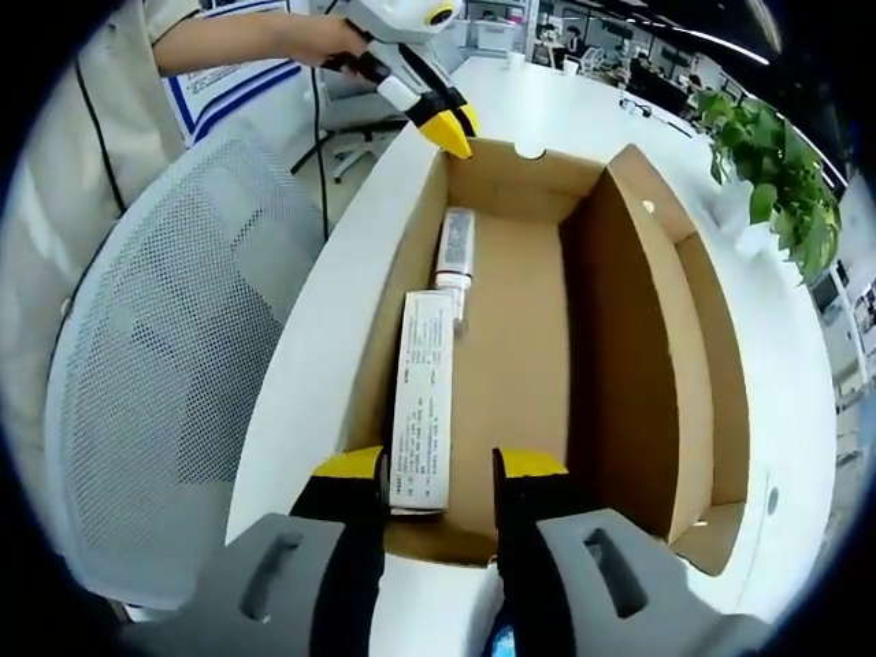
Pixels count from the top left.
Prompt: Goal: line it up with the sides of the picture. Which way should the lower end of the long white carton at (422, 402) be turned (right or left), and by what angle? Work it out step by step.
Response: Ends: lower (418, 513); upper (428, 291)
Result: turn it 3° right

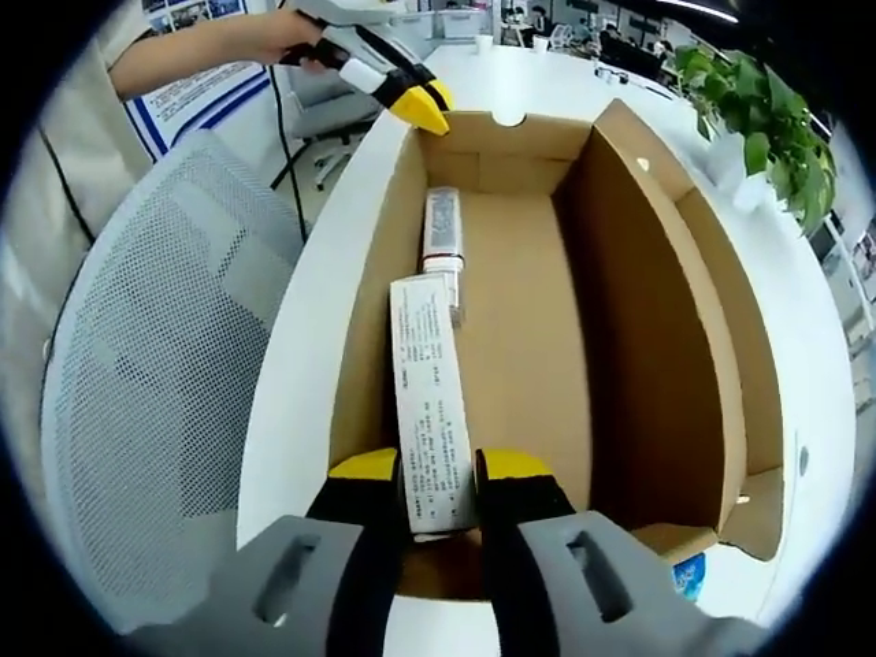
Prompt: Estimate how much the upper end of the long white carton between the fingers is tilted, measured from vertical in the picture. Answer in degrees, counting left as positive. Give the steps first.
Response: Ends: upper (416, 276); lower (444, 532)
Result: 6

